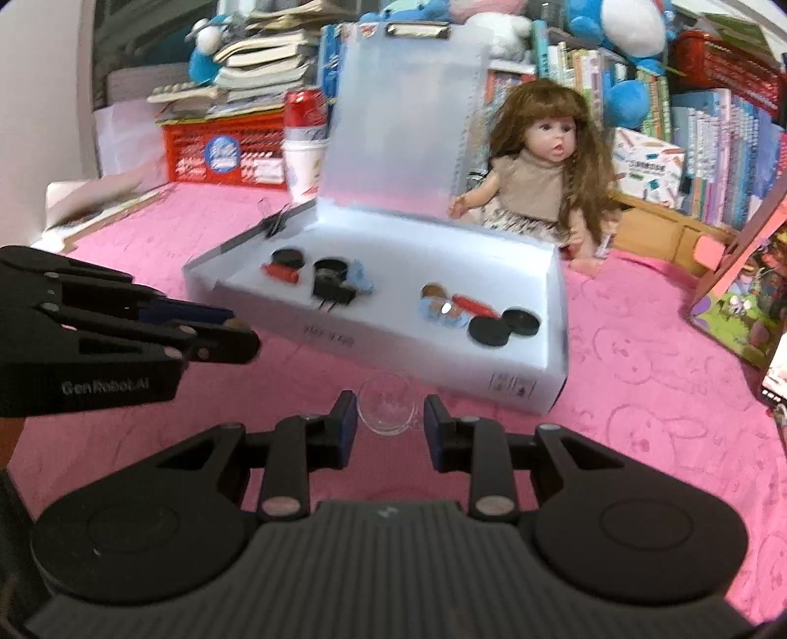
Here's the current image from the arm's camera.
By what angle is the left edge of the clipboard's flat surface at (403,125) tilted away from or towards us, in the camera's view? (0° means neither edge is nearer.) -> away from us by 20°
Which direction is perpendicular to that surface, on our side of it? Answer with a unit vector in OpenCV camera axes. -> x=-0.35, y=0.22, z=-0.91
